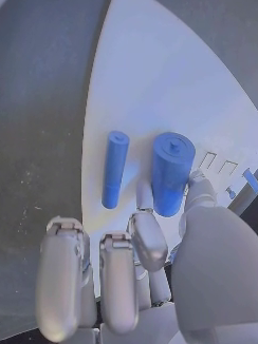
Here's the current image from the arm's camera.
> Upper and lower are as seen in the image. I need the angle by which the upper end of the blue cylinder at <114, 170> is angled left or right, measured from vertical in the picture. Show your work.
Ends: upper <119, 131>; lower <109, 208>
Result: 7 deg right.
